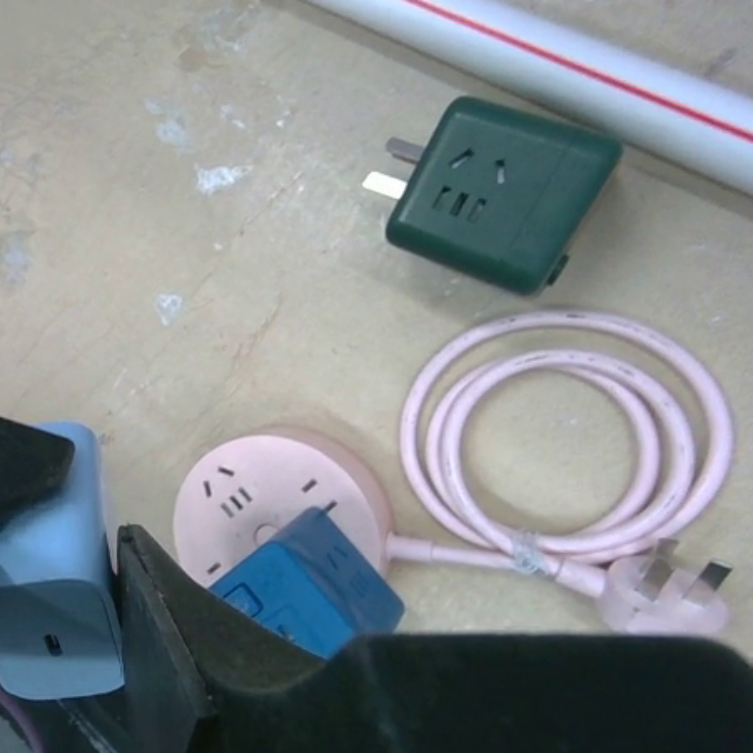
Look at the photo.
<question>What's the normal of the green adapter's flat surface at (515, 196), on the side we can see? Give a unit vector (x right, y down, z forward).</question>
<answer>[-0.21, 0.08, -0.98]</answer>
